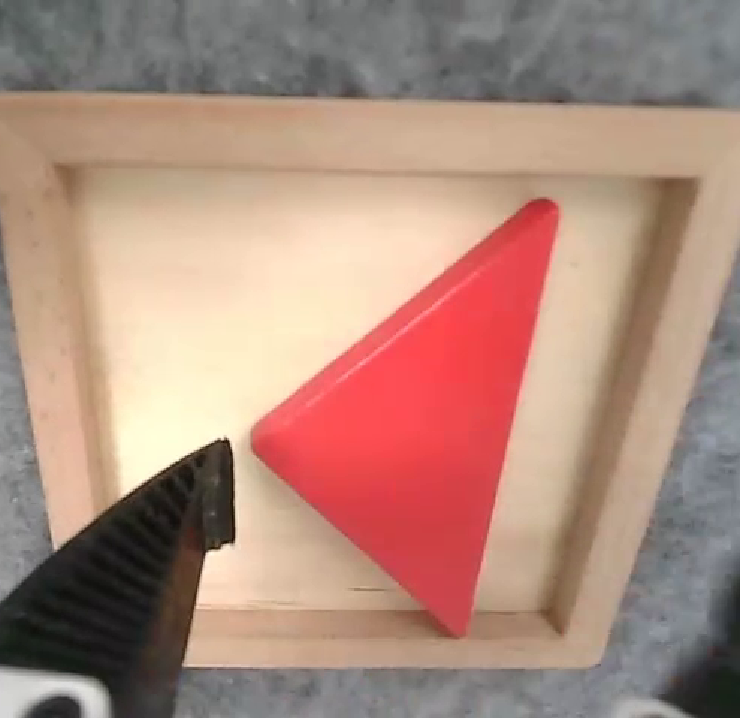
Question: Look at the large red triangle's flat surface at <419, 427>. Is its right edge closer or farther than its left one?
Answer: Farther.

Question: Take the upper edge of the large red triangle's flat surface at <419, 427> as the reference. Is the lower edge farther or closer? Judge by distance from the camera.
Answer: Farther.

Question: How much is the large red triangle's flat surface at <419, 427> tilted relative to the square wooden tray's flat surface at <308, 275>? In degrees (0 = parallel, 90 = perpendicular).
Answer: 2°.

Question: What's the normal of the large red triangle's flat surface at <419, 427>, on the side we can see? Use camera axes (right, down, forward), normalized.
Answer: x=0.15, y=0.40, z=-0.90

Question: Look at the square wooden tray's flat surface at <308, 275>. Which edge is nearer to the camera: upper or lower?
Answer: The upper edge.

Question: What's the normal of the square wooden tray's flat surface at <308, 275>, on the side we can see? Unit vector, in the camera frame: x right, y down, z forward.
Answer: x=0.14, y=0.43, z=-0.89

